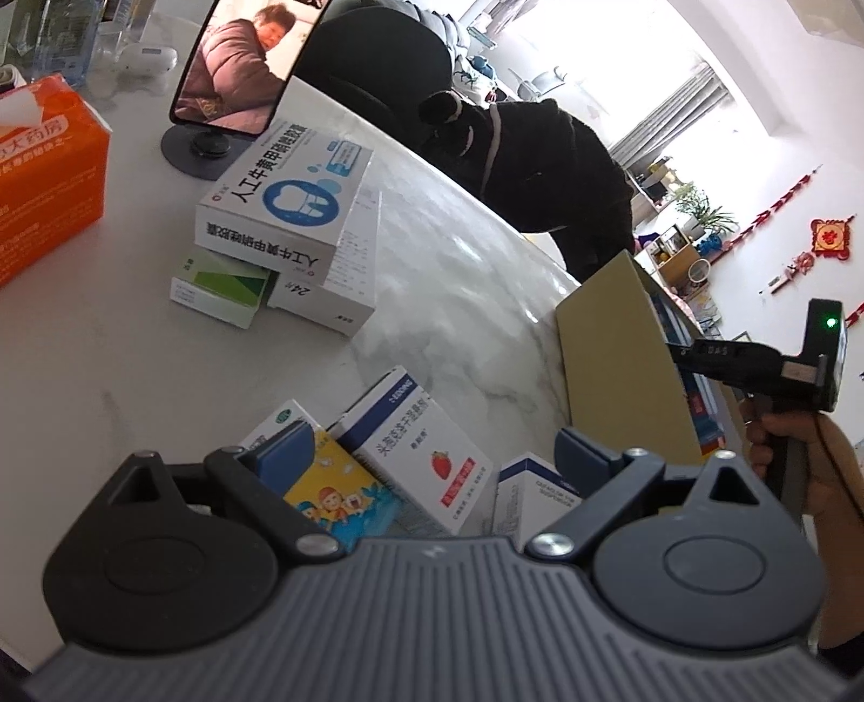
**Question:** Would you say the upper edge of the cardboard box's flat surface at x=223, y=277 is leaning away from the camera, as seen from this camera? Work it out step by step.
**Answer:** Normal (right, down, forward): [0.57, -0.48, -0.67]
Result: Yes.

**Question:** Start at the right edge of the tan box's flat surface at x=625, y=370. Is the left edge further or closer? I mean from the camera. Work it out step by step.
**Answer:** Normal (right, down, forward): [-0.83, -0.44, -0.34]
Result: Further.

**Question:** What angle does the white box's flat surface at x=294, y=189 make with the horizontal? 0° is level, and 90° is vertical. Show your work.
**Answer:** Normal (right, down, forward): [0.42, -0.55, -0.72]
Up: [0.59, -0.50, -0.64]
Result: 12 degrees.

